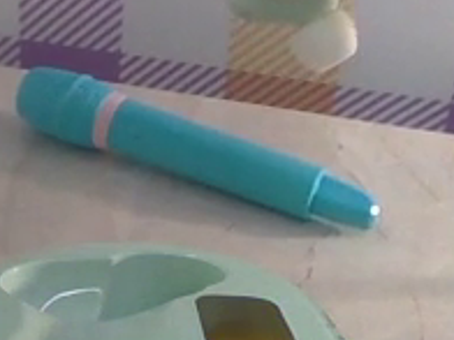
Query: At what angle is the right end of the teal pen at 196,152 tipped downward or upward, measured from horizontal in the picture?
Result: Down by 20 deg.
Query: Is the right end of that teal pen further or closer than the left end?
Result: Closer.
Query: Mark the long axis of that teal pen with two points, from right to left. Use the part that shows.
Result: 378,217 and 19,89
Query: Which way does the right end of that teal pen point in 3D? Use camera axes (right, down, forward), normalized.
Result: [0.91, 0.33, -0.24]
